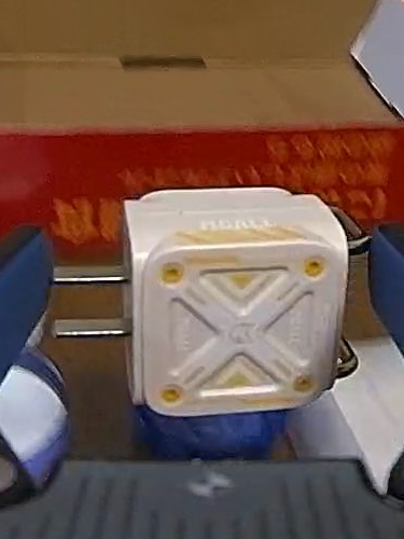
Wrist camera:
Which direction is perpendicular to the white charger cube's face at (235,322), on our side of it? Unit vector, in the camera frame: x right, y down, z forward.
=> [0.12, 0.40, -0.91]
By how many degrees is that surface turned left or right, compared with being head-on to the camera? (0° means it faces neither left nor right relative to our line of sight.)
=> Right by 11°
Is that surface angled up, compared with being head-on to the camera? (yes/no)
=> No
